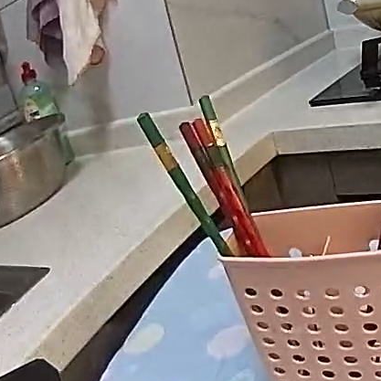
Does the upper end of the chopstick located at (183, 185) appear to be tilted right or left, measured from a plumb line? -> Left
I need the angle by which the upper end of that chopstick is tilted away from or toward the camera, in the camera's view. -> Toward by 13°
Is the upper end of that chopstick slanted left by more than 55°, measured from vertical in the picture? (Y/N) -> N
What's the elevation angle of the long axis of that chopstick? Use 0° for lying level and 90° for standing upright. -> 76°
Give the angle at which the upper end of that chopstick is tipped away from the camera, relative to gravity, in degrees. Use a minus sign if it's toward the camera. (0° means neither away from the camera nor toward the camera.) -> 7
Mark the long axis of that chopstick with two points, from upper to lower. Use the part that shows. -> (140, 113) and (228, 257)
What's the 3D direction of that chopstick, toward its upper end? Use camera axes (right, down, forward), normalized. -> (-0.52, -0.82, -0.23)
